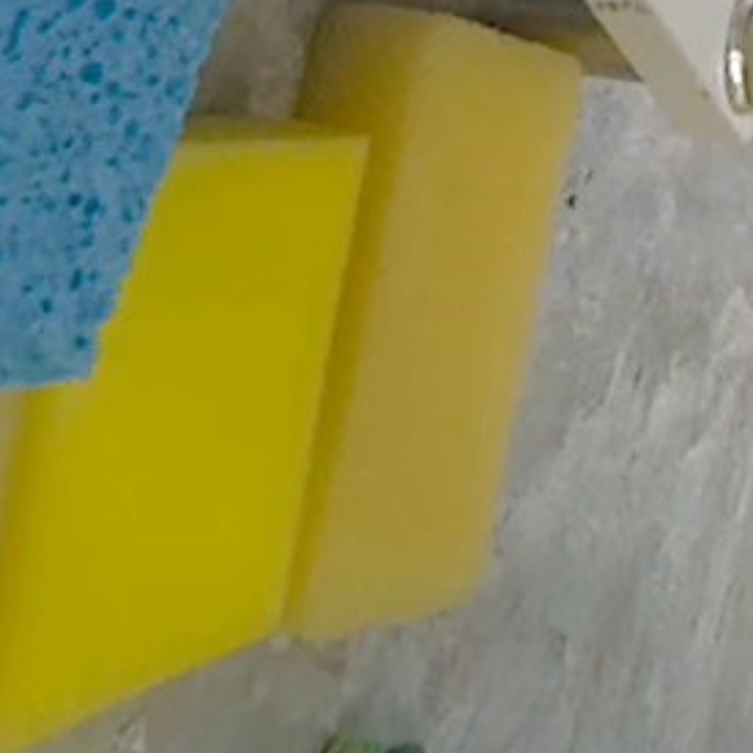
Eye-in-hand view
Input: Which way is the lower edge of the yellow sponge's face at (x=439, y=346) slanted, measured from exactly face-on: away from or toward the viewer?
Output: away
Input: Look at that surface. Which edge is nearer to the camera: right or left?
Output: left
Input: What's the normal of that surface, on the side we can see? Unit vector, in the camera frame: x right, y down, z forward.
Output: (0.84, 0.19, -0.51)
